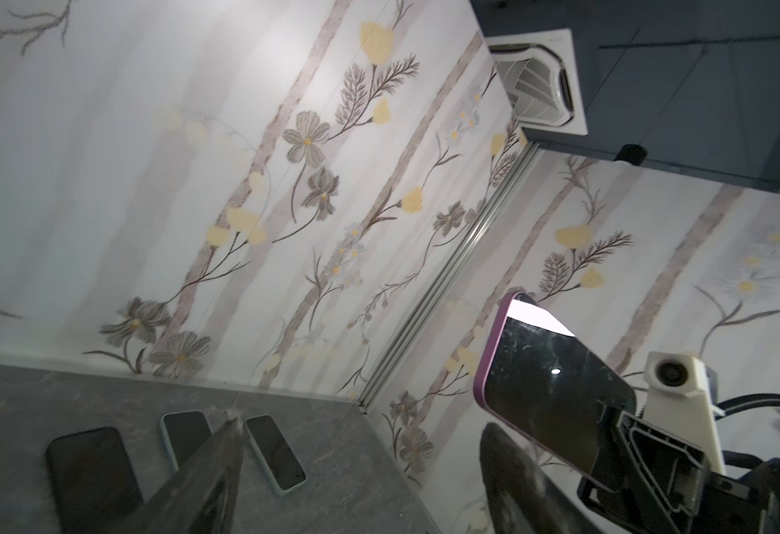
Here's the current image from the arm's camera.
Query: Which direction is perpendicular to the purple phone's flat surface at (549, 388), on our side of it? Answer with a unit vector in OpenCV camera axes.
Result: (0.49, -0.11, -0.86)
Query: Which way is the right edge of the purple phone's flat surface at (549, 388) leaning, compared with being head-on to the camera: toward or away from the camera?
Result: away from the camera
